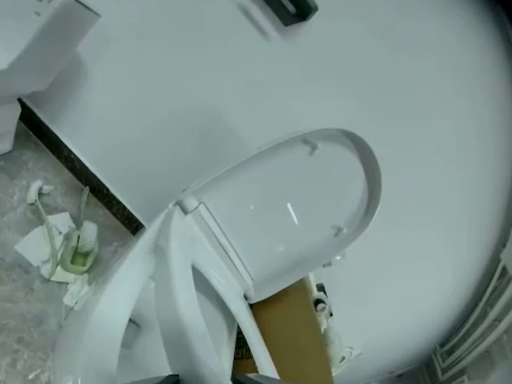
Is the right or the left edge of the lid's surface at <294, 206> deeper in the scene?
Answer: the right edge
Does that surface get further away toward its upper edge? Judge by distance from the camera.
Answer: no
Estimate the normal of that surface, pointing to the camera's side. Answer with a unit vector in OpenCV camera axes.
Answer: (0.23, 0.13, -0.96)
